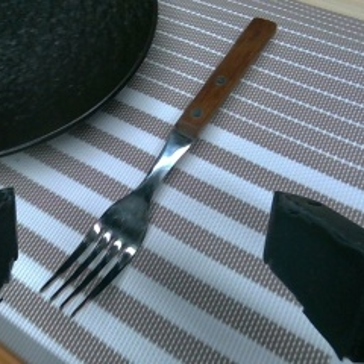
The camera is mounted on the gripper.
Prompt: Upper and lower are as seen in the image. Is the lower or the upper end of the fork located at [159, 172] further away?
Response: upper

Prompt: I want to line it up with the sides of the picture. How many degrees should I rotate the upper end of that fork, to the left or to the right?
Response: turn it left by 35°

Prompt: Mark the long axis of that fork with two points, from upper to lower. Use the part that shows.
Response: [268, 19] and [61, 308]

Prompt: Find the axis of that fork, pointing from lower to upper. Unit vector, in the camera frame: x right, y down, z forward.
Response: (0.52, -0.78, 0.34)

